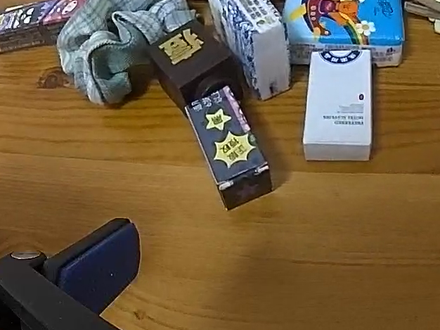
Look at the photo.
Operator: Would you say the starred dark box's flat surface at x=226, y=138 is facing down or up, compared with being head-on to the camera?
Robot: up
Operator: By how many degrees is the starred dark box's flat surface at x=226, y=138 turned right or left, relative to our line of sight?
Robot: left by 17 degrees
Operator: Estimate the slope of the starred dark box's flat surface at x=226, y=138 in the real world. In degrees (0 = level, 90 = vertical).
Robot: 2 degrees
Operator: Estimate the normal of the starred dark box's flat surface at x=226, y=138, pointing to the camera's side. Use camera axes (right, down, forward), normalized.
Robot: x=-0.26, y=-0.52, z=-0.81
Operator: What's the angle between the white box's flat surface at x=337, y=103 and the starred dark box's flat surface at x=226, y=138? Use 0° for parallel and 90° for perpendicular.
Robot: 2 degrees
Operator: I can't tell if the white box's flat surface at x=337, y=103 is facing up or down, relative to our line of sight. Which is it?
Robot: up
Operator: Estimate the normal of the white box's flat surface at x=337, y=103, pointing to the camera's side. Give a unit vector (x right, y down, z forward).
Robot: x=-0.22, y=-0.54, z=-0.81
